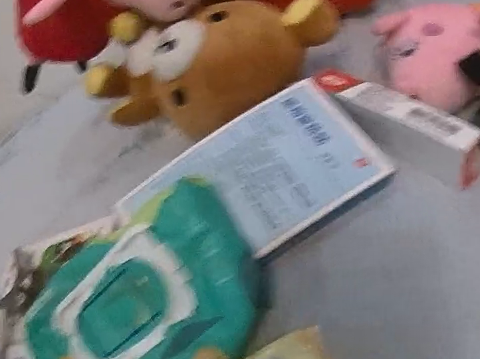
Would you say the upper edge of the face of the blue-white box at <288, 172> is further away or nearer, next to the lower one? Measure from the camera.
Further away
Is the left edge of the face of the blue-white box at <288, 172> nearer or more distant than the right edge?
More distant
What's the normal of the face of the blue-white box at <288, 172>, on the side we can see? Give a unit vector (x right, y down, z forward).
(-0.25, -0.45, -0.86)
